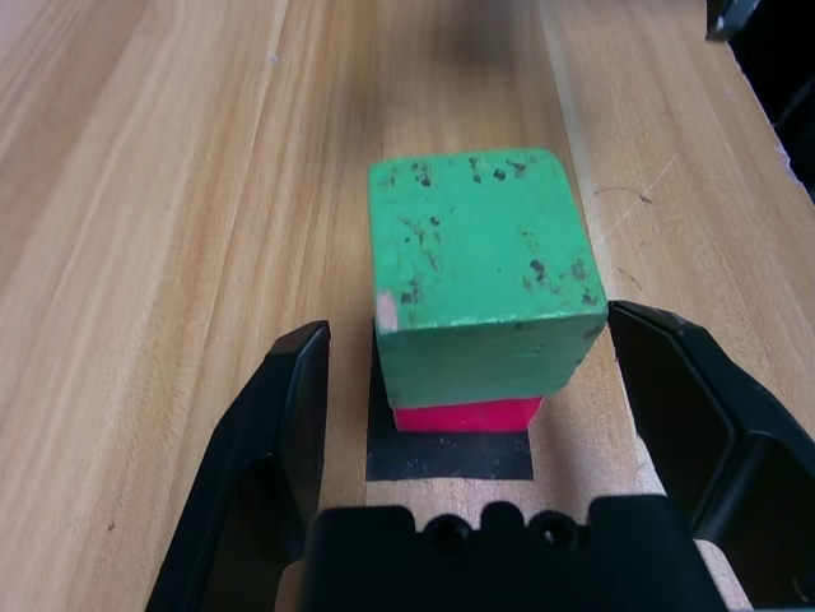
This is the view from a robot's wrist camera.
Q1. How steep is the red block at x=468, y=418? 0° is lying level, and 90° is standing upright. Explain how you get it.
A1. Ends: right x=544, y=415; left x=394, y=421
Axis, left to right (right, down, forward): (0.99, -0.07, -0.13)
Up: (-0.01, -0.51, -0.86)
Result: 8°

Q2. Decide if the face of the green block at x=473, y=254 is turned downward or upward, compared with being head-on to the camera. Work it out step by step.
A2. Normal (right, down, forward): (-0.01, -0.51, -0.86)
Result: Upward

